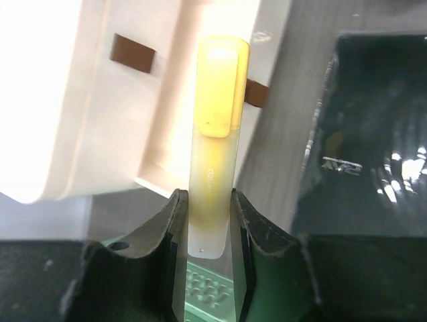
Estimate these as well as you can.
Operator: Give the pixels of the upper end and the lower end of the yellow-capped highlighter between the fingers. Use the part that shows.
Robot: (225, 36) and (204, 258)
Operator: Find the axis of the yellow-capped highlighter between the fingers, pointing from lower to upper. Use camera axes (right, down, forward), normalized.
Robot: [0.09, -0.94, -0.34]
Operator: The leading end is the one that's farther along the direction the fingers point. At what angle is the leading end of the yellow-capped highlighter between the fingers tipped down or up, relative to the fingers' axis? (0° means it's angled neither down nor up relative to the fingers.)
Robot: 60 degrees up
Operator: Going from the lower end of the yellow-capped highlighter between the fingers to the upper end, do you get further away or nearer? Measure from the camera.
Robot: Nearer
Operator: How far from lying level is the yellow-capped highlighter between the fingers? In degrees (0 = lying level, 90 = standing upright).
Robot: 15 degrees
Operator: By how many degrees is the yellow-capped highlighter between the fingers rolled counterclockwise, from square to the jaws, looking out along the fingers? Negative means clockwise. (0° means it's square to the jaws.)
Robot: -6
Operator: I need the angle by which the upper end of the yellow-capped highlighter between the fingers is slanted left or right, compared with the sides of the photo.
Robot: 5 degrees right
